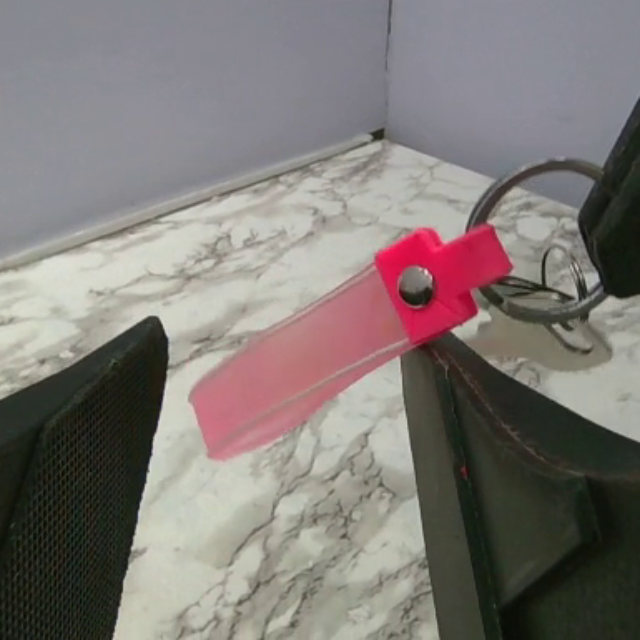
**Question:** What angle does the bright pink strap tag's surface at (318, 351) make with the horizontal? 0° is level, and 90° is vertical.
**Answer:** 70°.

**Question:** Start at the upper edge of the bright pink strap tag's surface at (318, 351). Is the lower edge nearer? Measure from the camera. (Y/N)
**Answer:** N

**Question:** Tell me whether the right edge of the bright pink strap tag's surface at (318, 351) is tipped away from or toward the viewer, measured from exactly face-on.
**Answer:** Toward the viewer.

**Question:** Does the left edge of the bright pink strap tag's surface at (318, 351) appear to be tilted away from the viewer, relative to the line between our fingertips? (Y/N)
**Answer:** Y

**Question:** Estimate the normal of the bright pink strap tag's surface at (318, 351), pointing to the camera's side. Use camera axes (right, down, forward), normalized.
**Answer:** [-0.59, 0.15, -0.79]

